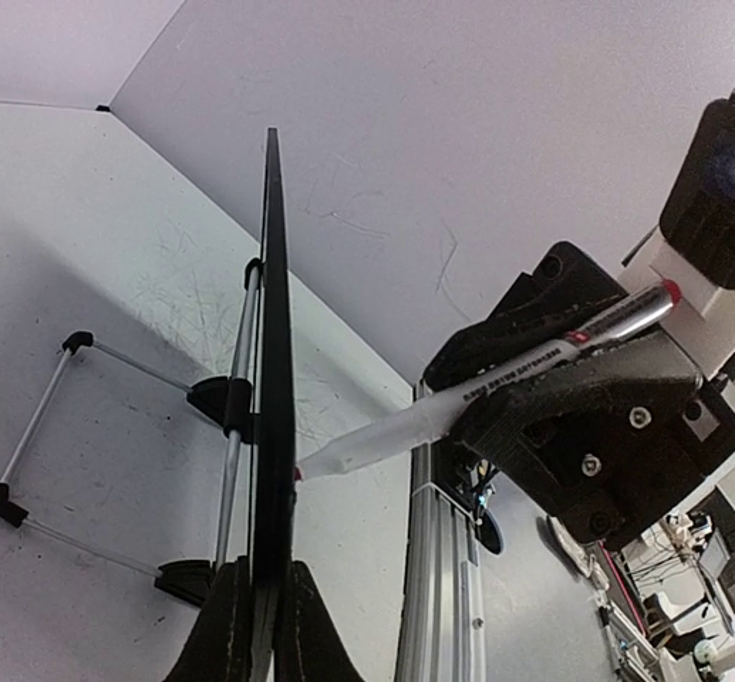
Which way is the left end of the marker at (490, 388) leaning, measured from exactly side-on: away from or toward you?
toward me

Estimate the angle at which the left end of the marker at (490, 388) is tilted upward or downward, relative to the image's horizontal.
26 degrees downward

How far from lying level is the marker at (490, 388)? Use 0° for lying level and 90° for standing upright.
46 degrees

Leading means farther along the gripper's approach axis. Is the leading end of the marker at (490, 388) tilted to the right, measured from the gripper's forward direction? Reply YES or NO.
YES

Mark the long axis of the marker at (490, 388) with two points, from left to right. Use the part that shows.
(296, 472) and (678, 286)

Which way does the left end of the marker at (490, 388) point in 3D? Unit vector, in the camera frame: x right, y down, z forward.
(-0.88, 0.33, -0.33)

